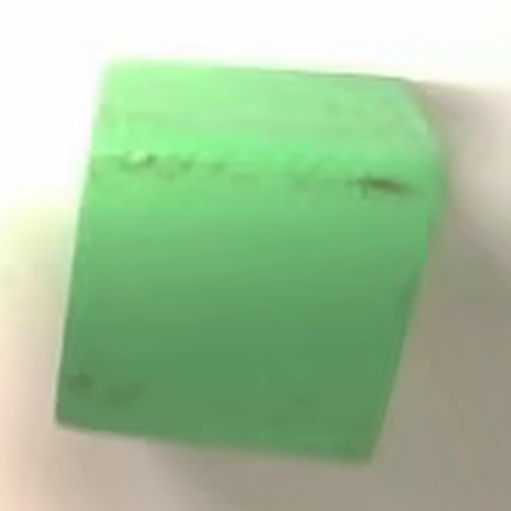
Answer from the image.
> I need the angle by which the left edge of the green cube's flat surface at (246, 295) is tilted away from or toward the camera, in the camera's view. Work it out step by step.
Normal (right, down, forward): [0.05, 0.35, -0.94]
Result: 2° toward the camera
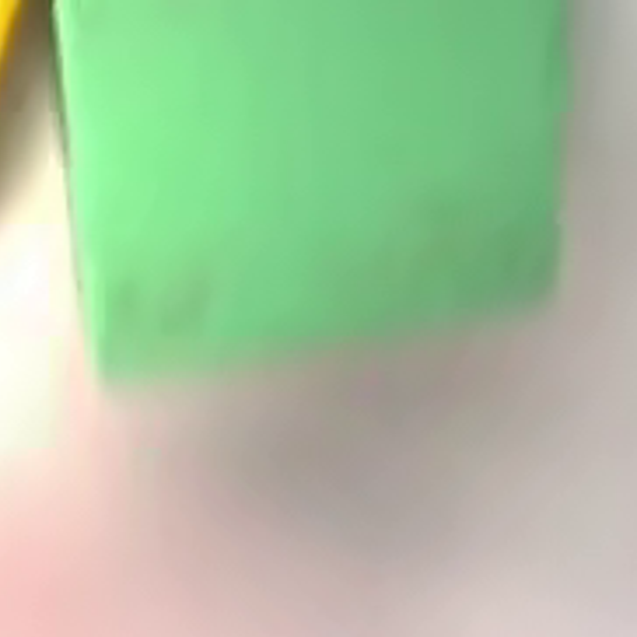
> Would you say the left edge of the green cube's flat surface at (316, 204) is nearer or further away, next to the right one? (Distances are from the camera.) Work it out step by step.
Normal (right, down, forward): [0.20, 0.22, -0.95]
Result: nearer
